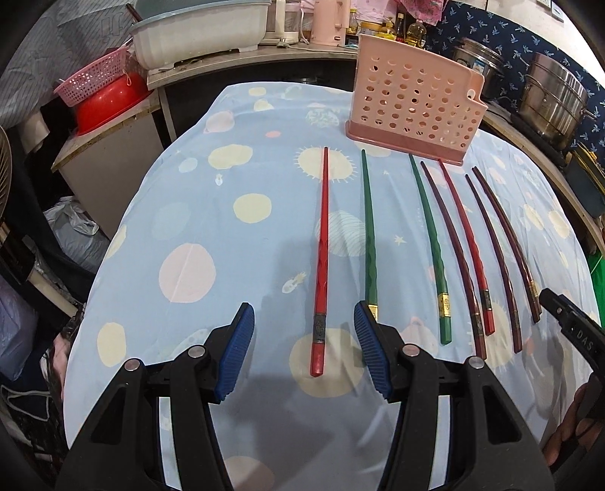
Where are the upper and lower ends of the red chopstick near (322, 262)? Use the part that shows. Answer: (325, 147) and (316, 376)
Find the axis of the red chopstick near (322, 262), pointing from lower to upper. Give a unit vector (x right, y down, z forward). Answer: x=0.08, y=-0.81, z=0.58
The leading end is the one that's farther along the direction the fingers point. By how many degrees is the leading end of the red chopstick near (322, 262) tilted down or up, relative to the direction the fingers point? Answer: 39 degrees up
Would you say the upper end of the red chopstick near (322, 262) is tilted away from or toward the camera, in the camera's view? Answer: Away from the camera
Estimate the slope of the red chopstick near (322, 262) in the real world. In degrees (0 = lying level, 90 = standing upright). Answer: 0 degrees
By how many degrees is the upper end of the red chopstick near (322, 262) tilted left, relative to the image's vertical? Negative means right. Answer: -2
